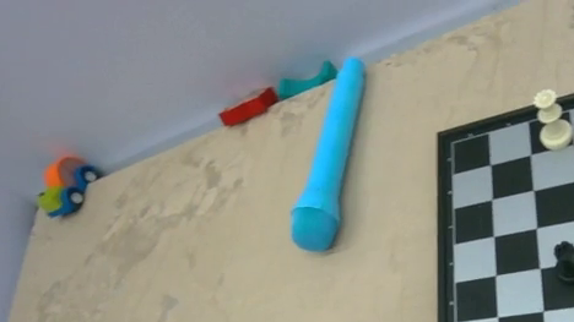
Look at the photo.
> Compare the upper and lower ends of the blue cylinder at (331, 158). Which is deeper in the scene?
upper
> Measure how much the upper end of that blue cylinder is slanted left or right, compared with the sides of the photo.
right by 14°
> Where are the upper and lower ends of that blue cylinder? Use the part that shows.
(356, 58) and (308, 250)
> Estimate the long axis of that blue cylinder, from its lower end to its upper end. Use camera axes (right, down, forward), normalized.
(0.25, -0.79, 0.56)
